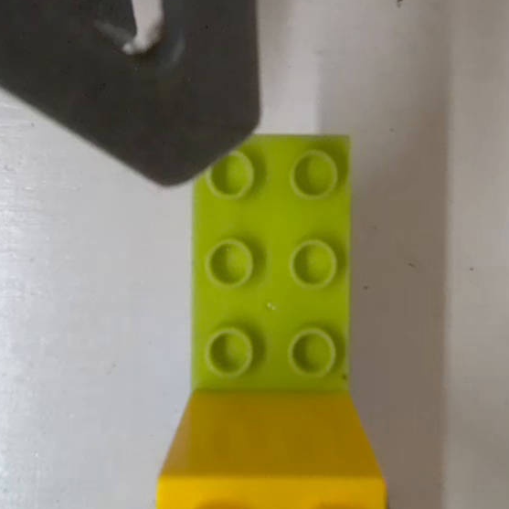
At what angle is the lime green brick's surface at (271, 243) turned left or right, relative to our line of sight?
8° right

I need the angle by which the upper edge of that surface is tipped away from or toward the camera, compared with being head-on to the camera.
1° away from the camera

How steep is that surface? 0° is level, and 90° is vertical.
4°

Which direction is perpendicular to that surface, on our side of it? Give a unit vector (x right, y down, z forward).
(0.10, 0.00, -0.99)

